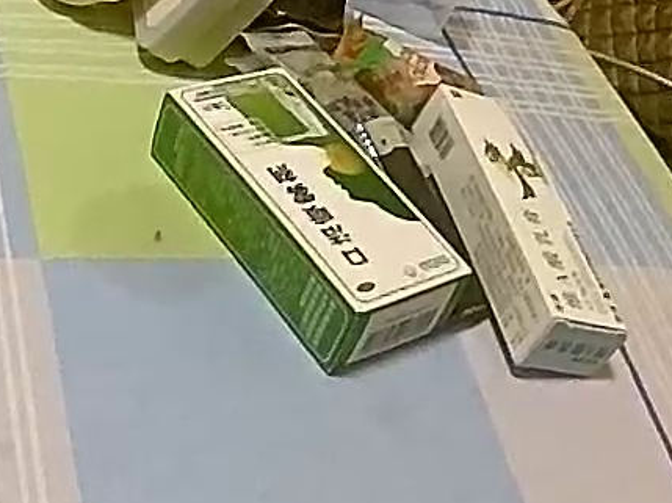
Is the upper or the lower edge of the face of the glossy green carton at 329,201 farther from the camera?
The upper edge

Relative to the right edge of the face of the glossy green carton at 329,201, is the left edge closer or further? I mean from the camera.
Closer

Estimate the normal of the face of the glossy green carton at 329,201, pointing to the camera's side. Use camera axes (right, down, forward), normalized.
(0.34, -0.69, -0.64)

